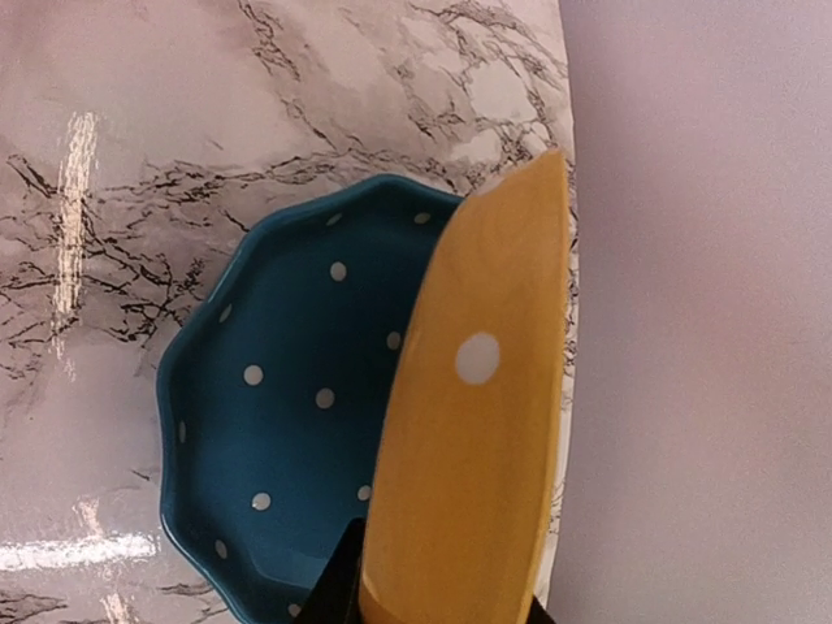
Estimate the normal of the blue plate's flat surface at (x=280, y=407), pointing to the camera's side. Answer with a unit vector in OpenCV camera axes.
(0.60, 0.03, -0.80)
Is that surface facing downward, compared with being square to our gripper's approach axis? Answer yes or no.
No.
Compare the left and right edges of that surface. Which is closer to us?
The left edge.
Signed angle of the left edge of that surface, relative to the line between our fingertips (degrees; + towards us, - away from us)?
35
